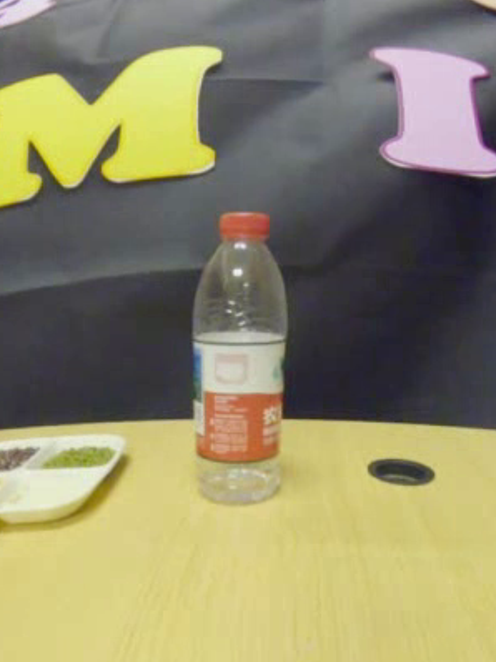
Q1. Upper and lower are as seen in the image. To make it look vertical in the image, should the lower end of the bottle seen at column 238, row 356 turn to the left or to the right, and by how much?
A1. 0°.

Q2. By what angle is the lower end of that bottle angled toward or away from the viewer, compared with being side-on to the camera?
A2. 3° away.

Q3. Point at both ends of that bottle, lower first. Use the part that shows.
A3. column 240, row 503 and column 242, row 213

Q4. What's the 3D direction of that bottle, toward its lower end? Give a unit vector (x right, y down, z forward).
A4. (0.00, 1.00, 0.00)

